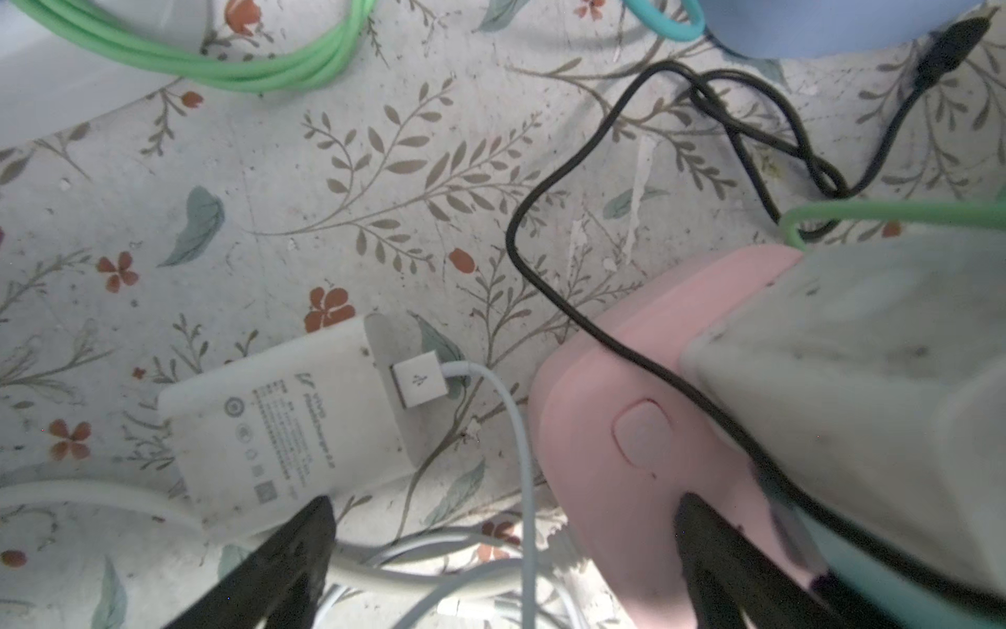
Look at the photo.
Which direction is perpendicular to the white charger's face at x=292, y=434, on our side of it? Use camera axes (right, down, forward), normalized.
x=0.06, y=0.05, z=-1.00
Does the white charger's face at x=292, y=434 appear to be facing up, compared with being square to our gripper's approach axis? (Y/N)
Y
